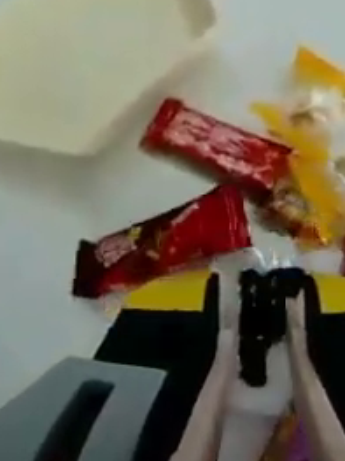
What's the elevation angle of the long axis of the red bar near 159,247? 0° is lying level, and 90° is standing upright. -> 3 degrees
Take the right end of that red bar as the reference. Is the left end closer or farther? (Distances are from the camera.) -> farther
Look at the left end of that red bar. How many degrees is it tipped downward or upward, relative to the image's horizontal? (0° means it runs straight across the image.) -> downward by 20 degrees
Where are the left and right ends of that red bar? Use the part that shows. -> 67,279 and 250,211
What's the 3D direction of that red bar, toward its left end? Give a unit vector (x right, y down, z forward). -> [-0.90, 0.36, 0.22]
